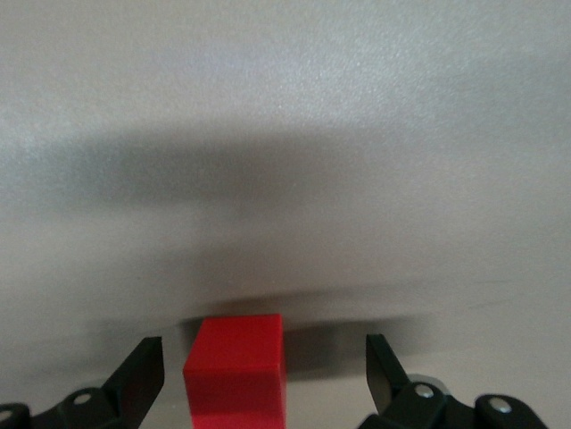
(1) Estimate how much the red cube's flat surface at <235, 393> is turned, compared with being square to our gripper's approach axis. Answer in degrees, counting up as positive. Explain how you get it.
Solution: Normal (right, down, forward): x=0.00, y=0.24, z=-0.97
Fingers: x=0.00, y=-0.11, z=0.99
Result: -8
